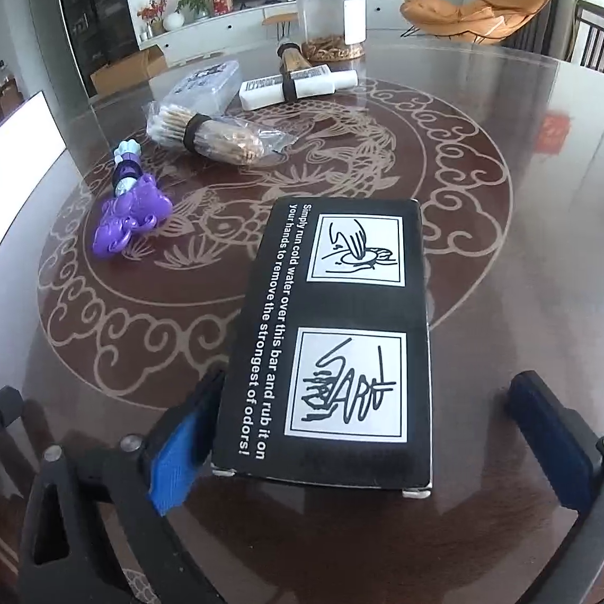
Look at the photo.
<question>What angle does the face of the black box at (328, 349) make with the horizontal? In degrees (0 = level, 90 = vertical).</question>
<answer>1°</answer>
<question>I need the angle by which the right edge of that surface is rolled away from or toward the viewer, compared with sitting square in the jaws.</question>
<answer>toward the viewer by 1°</answer>
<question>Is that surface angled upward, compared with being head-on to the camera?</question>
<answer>yes</answer>
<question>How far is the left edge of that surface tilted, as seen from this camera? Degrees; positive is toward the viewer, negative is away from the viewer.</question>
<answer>-7</answer>
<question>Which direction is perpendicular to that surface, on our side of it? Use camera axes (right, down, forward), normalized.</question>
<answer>x=-0.18, y=-0.53, z=-0.83</answer>
